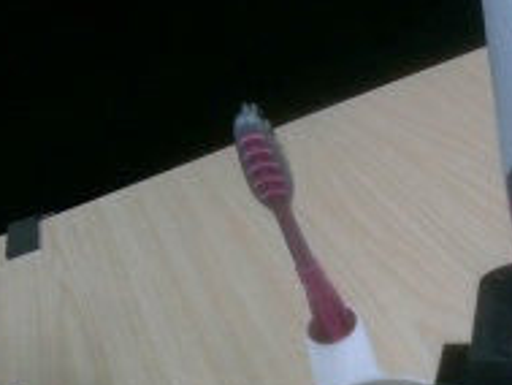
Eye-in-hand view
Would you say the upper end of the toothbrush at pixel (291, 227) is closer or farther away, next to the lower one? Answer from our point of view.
Closer.
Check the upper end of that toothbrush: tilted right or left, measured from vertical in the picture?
Left.
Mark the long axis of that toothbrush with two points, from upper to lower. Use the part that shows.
(238, 106) and (341, 340)
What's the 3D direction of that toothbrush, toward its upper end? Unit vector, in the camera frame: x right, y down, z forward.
(-0.32, -0.76, -0.57)
